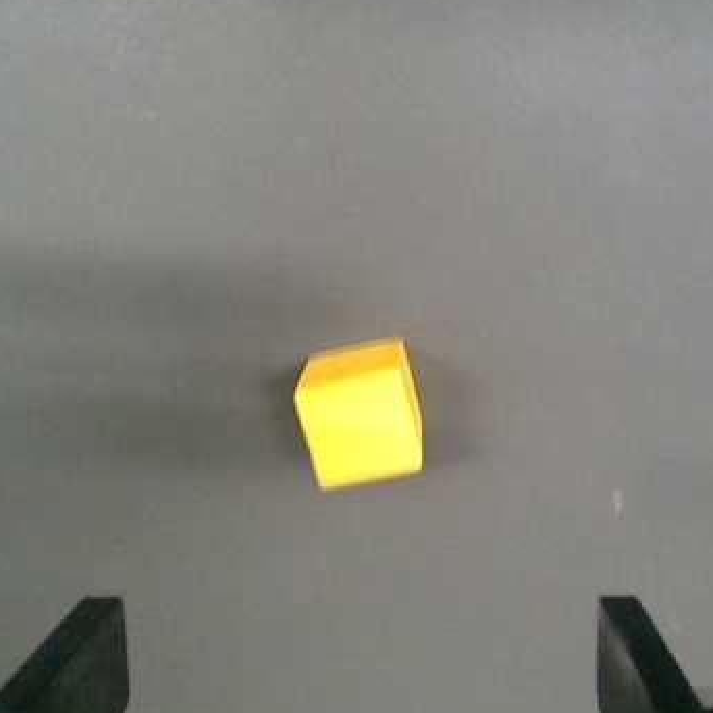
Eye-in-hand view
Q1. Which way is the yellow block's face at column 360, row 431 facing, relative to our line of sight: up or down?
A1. down

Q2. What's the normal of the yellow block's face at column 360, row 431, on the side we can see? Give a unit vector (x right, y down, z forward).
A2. [-0.03, 0.28, -0.96]

